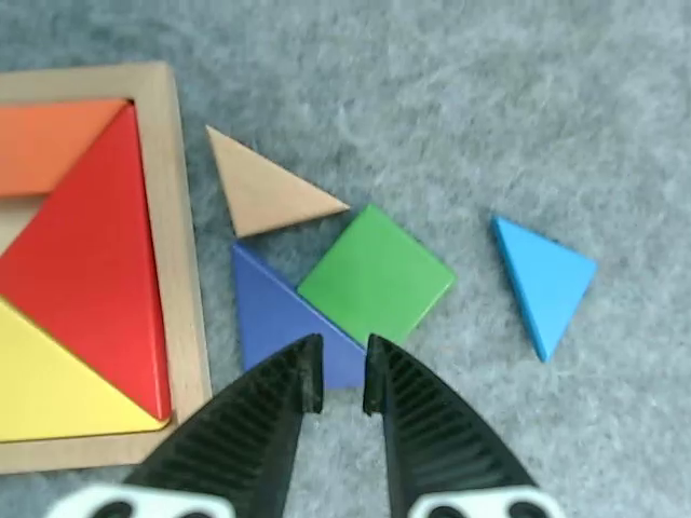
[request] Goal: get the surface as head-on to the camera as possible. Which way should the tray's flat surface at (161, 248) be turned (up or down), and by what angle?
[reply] turn it up by 5°
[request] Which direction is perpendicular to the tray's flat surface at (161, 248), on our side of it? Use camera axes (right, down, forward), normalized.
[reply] x=0.00, y=0.11, z=-0.99
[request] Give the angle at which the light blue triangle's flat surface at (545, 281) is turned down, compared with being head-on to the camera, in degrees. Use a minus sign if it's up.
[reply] 8
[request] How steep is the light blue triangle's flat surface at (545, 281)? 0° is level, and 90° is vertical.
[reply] 2°
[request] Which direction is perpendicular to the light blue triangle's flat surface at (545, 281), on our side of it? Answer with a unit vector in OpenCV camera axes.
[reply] x=-0.01, y=0.08, z=-1.00
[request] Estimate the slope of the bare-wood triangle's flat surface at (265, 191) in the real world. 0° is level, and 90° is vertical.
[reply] 3°
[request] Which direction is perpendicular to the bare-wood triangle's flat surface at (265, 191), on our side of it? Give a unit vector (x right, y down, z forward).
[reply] x=0.01, y=0.05, z=-1.00
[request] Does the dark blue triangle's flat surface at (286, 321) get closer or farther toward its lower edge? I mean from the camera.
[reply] farther
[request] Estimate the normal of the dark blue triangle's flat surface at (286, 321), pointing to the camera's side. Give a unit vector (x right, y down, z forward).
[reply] x=-0.02, y=0.08, z=-1.00
